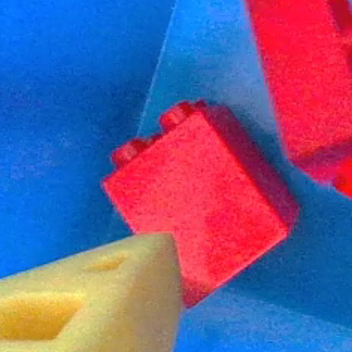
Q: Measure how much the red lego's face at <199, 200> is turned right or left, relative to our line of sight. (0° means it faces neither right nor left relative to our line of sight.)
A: 15° left.
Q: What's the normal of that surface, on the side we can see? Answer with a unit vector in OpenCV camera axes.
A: [-0.29, 0.08, -0.95]
